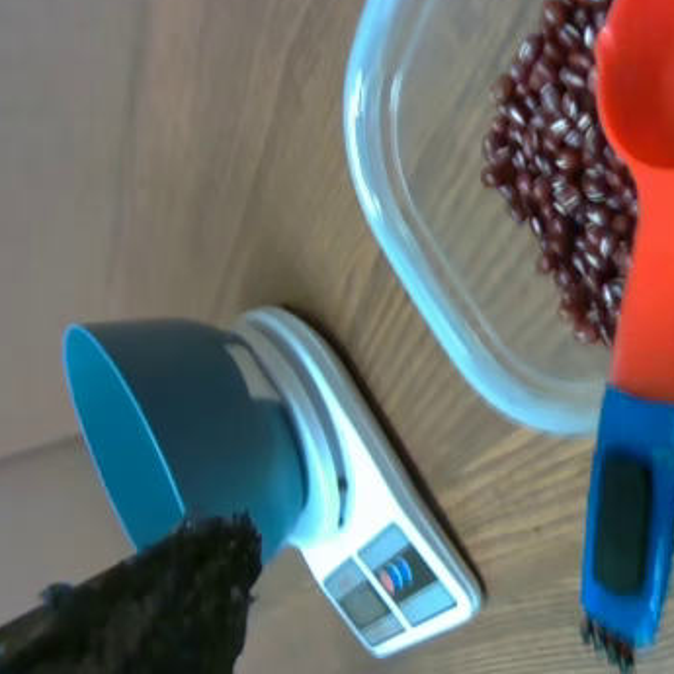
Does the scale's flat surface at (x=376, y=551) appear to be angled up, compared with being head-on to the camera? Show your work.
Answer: Normal (right, down, forward): x=-0.78, y=0.37, z=-0.50
Result: No.
